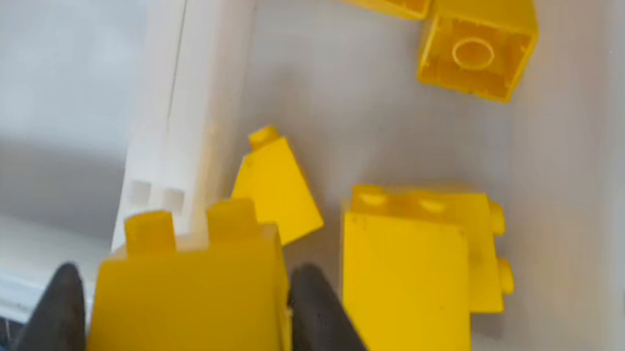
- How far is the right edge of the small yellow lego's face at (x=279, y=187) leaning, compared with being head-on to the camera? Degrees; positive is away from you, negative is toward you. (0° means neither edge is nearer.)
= -3
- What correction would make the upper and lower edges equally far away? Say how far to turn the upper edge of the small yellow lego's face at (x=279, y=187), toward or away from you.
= Turn it away from me by 6 degrees
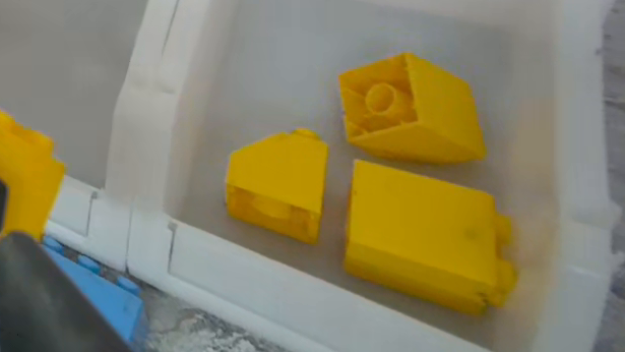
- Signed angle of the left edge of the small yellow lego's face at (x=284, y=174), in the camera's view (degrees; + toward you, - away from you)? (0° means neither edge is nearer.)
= 4
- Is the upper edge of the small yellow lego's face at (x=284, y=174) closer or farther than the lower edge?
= Farther
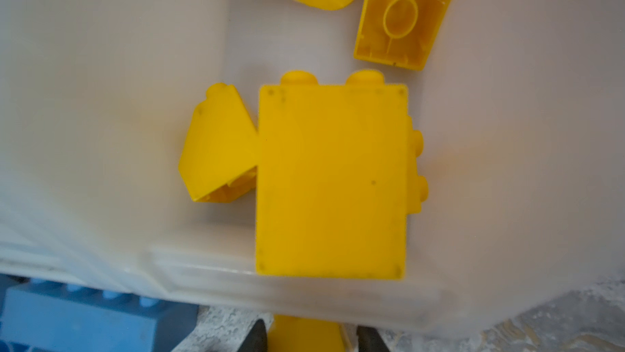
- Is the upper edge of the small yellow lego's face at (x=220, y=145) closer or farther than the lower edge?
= Farther
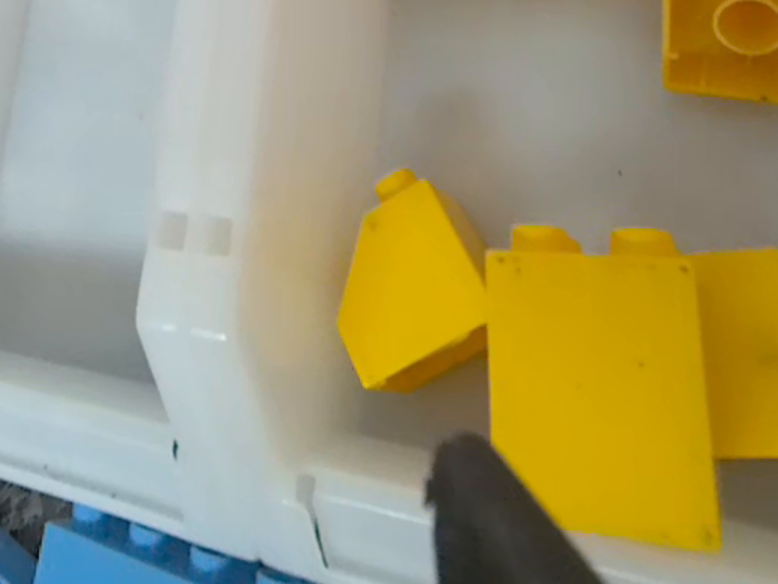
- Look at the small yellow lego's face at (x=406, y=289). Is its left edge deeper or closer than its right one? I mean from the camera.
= Deeper
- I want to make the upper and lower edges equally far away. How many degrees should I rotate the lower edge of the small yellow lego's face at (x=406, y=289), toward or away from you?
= Turn it away from me by 4 degrees
